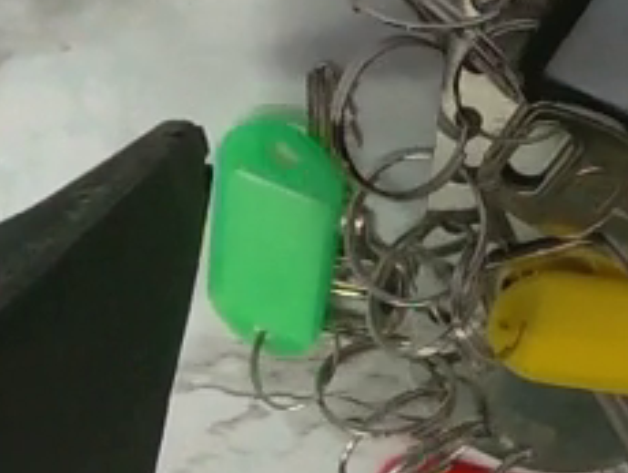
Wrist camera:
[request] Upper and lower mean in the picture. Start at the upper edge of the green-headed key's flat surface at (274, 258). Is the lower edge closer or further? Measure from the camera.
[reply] Further.
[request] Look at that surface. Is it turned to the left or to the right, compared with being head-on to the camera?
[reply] Left.
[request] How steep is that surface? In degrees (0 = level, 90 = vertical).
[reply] 2 degrees.
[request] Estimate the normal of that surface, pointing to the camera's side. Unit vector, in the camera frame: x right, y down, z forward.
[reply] (-0.33, 0.60, -0.73)
